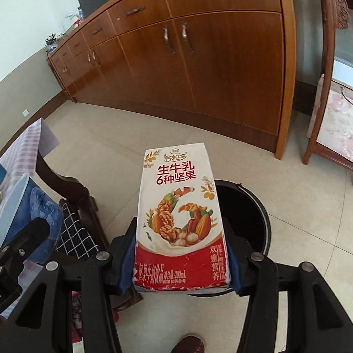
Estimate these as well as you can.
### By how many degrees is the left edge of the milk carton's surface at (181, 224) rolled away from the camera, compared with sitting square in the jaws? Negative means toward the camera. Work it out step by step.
Normal (right, down, forward): [-0.19, -0.64, -0.74]
Line between the fingertips: [1.00, 0.00, -0.01]
Result: 10

